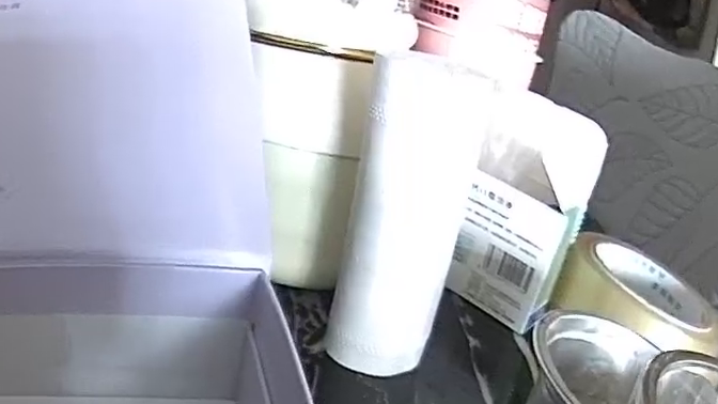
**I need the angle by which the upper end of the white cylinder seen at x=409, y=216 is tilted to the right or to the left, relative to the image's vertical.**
right by 14°

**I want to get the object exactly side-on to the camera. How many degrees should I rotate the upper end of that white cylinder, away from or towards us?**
turn it away from us by 21°

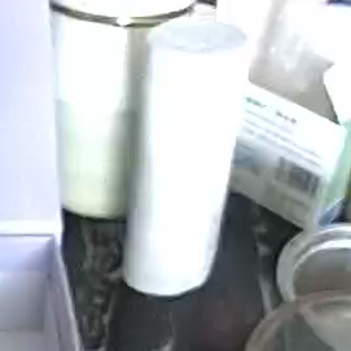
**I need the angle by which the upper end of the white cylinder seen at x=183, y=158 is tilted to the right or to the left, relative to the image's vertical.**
right by 9°

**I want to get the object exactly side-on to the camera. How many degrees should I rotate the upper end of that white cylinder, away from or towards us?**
turn it away from us by 31°

